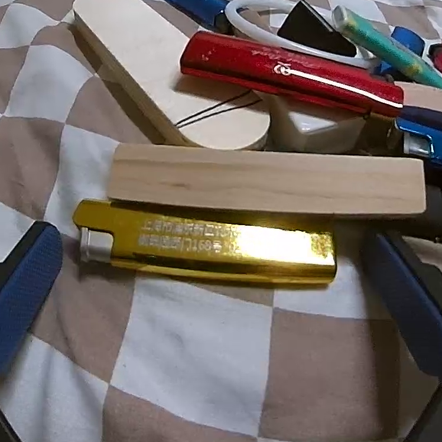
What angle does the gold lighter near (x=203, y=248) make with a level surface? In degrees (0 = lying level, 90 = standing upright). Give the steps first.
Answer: Ends: right (x=336, y=261); left (x=71, y=224)
Axis, left to right (right, down, forward): (0.99, 0.13, 0.03)
Up: (0.07, -0.46, -0.88)
Result: 1 degree
